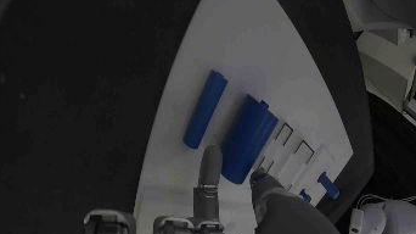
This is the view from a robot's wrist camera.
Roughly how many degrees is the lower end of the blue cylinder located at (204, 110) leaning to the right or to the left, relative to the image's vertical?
Left by 23 degrees
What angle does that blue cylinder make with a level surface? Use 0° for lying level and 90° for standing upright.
1 degree
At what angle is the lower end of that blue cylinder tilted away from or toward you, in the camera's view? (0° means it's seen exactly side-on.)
Away by 11 degrees
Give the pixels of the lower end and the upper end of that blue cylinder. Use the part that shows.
(189, 146) and (220, 74)
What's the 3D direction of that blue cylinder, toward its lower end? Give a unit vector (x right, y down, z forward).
x=-0.46, y=0.86, z=0.20
